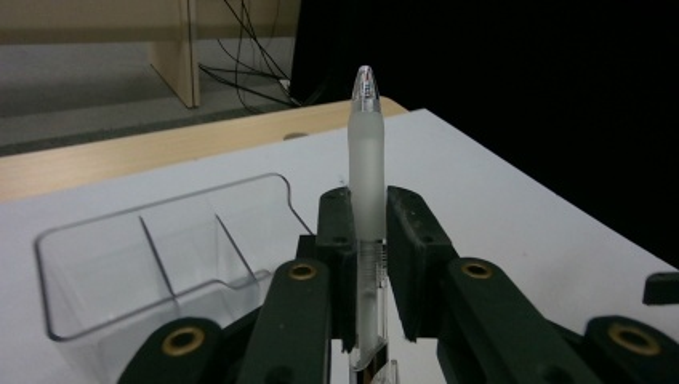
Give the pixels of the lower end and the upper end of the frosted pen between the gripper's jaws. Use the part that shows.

374,370 and 364,66

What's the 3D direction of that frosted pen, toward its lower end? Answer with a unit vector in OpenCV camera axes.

[0.01, 0.98, -0.19]

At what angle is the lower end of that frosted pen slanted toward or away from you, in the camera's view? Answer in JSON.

{"direction": "toward", "degrees": 8}

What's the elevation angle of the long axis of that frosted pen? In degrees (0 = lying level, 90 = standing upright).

38°

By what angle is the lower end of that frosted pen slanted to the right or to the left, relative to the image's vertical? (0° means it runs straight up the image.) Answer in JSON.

{"direction": "right", "degrees": 2}

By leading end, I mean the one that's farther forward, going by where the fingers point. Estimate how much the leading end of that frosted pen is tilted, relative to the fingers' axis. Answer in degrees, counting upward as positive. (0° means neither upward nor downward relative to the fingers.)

62

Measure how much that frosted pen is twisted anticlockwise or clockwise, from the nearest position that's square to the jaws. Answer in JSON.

{"direction": "anticlockwise", "degrees": 1}

